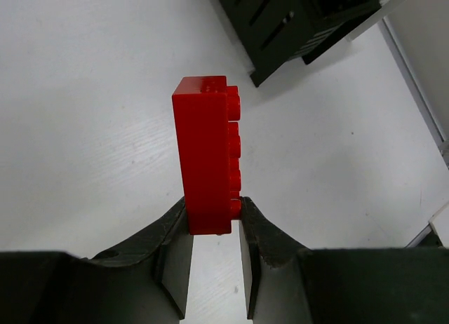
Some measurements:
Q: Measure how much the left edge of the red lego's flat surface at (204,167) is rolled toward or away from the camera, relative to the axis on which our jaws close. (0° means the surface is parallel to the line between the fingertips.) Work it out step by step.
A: Normal (right, down, forward): [-0.05, 0.42, -0.90]
Line between the fingertips: [1.00, -0.01, -0.01]
Result: Away from the camera by 3°
